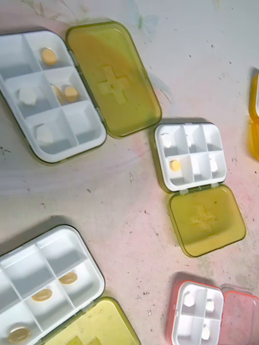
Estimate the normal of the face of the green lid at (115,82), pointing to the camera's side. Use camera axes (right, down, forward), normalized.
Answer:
x=0.40, y=-0.27, z=-0.88
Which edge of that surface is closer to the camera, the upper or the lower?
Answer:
Lower.
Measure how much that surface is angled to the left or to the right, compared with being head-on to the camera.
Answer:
25 degrees right.
